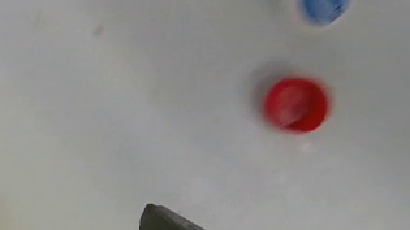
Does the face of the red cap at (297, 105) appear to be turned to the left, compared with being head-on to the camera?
no

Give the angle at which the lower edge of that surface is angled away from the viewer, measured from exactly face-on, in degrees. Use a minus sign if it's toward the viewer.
-4

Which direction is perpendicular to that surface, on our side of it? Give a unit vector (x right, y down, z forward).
x=0.21, y=-0.06, z=-0.98

